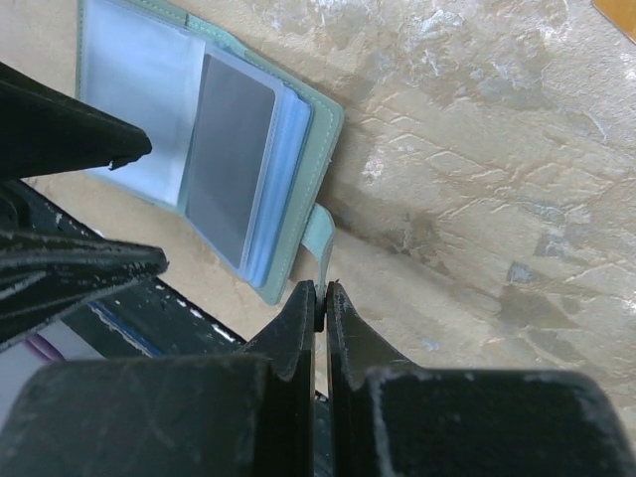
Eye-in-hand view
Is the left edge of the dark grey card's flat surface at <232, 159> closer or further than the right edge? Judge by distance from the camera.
Further.
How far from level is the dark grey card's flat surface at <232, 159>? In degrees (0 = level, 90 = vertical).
13°.
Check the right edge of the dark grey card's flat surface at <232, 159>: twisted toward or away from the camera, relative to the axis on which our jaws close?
Toward.
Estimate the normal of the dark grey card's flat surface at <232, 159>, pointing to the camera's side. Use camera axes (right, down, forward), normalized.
x=-0.67, y=0.20, z=-0.72
